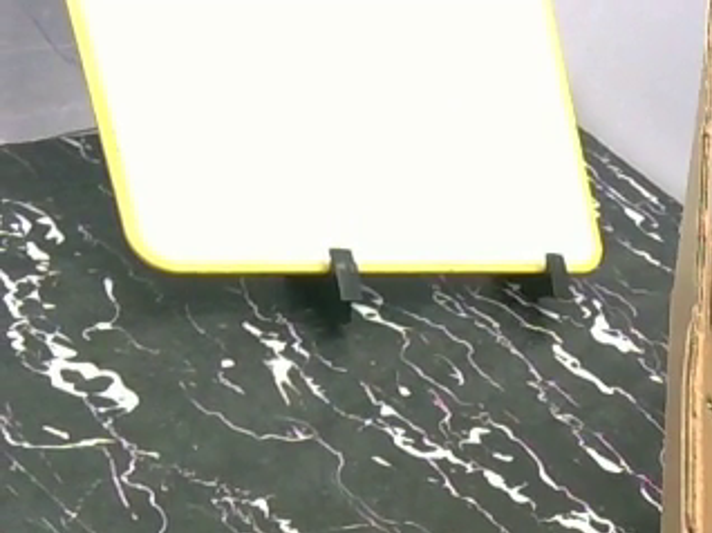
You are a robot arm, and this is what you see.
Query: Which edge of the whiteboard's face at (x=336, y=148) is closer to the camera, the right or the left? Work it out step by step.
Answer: Normal (right, down, forward): (0.36, -0.34, -0.87)
Result: Left
